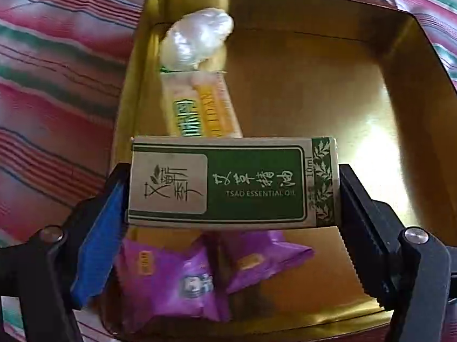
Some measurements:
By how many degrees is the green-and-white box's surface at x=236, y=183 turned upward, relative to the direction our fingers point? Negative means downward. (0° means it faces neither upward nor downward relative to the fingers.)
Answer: 45
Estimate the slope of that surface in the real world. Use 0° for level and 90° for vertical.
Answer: 13°
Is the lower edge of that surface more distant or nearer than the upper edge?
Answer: Nearer
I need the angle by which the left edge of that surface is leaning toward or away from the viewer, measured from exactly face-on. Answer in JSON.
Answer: {"direction": "toward", "degrees": 1}
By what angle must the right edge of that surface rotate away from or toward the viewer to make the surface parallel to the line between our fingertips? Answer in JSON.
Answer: {"turn": "away", "degrees": 1}
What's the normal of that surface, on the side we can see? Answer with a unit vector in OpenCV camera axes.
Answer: (0.00, -0.23, -0.97)
